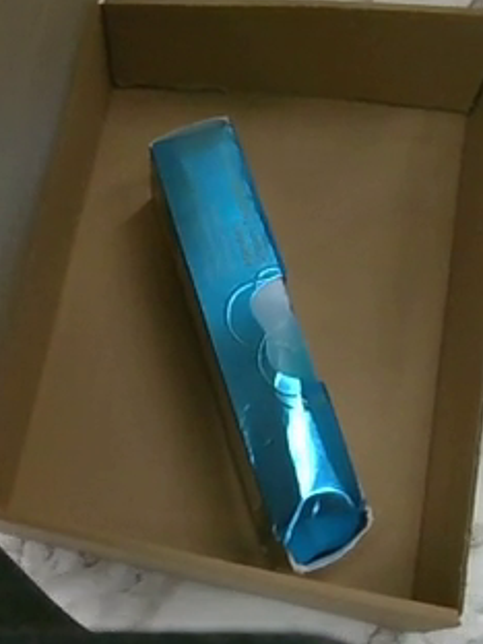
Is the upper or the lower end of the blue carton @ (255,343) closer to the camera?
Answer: Lower
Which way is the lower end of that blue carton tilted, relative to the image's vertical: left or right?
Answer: Right
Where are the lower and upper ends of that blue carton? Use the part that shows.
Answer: (328,566) and (183,129)
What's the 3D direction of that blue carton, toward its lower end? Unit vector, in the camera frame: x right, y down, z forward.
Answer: (0.29, 0.89, -0.34)
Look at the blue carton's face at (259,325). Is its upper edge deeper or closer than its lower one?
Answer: Deeper
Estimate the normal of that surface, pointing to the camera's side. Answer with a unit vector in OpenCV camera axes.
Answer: (0.04, -0.38, -0.93)
